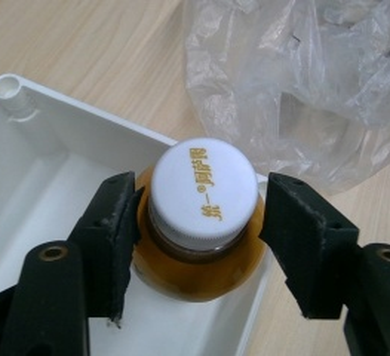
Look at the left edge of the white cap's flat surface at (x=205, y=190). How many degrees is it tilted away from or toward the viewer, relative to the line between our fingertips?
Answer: 0 degrees
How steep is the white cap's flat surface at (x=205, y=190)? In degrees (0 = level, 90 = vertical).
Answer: 1 degree
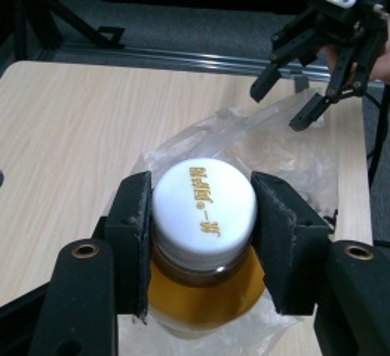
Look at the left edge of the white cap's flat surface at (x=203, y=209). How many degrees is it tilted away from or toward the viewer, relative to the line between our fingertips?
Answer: toward by 1 degree
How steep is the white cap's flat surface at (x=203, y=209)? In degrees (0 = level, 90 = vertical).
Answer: 10 degrees
